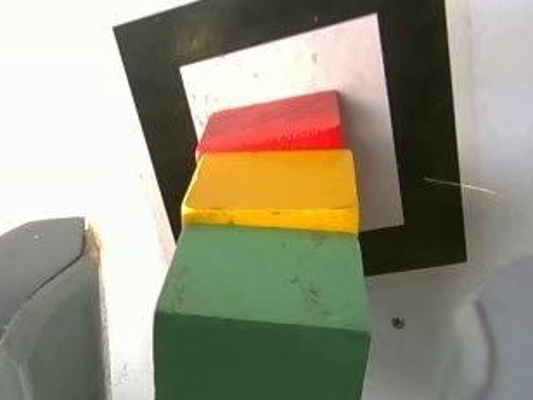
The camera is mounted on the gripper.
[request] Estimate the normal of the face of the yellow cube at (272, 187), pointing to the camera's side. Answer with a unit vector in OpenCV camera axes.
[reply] [-0.04, -0.90, -0.43]
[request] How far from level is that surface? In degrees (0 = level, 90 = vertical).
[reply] 87°.
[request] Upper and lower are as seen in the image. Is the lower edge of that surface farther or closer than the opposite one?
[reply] Closer.
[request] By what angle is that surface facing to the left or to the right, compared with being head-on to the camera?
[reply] 5° left.
